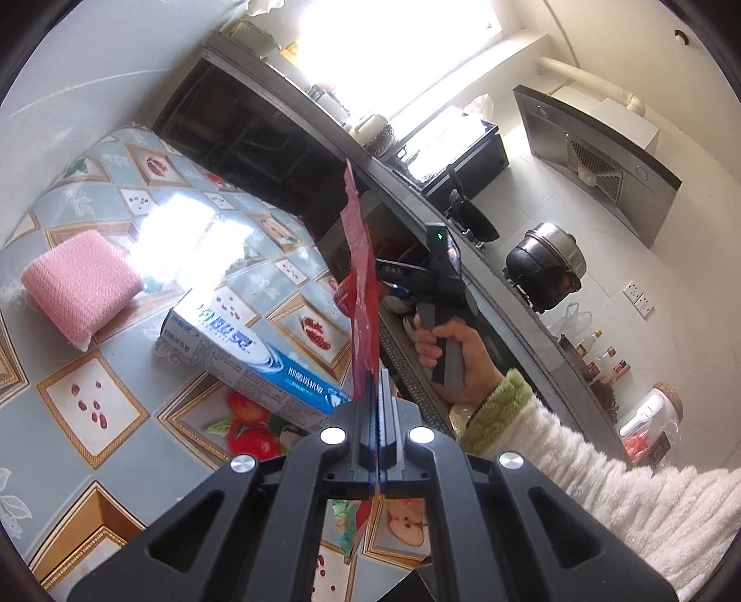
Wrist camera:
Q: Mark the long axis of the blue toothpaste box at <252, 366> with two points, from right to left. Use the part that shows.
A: <336, 421> and <174, 304>
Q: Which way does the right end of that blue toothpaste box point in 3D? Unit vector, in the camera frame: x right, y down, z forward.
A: x=0.71, y=0.62, z=0.33
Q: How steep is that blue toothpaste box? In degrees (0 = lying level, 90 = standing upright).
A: 0 deg
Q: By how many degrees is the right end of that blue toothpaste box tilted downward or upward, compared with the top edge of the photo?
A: 36 deg down
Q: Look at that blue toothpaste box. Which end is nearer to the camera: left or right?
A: left
